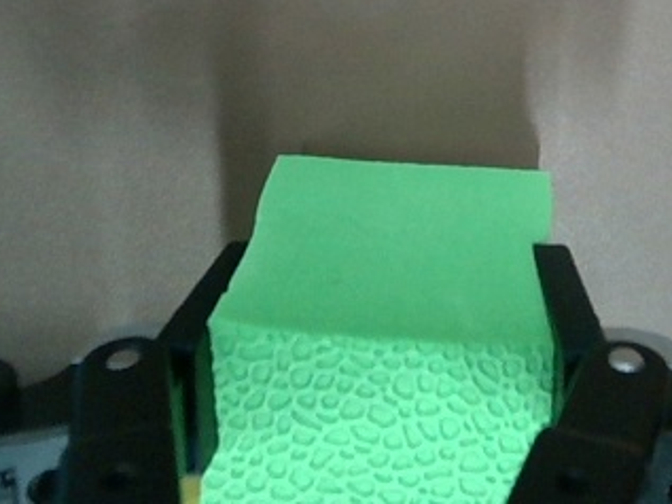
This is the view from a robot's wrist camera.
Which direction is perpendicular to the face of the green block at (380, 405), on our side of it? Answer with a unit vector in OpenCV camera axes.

x=-0.14, y=0.40, z=-0.91

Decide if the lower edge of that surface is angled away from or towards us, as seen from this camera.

away

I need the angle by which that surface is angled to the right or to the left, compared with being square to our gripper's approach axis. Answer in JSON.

{"direction": "left", "degrees": 1}

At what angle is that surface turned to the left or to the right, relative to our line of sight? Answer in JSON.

{"direction": "left", "degrees": 6}

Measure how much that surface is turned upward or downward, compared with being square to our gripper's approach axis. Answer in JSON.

{"direction": "down", "degrees": 2}

